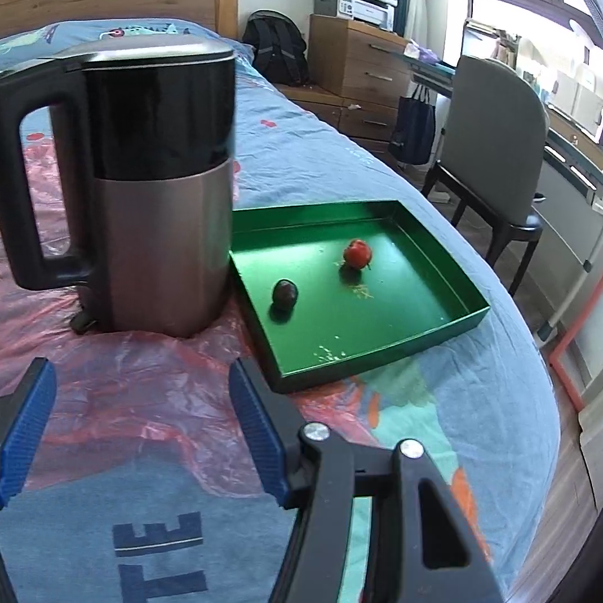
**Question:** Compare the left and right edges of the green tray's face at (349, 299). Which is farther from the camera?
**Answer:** Right

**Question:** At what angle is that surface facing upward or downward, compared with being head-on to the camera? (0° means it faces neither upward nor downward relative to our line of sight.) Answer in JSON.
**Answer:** {"direction": "up", "degrees": 46}

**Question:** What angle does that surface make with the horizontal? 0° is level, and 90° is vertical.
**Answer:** 2°

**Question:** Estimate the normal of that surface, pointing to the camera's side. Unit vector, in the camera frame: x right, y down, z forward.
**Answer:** x=0.25, y=-0.67, z=-0.70

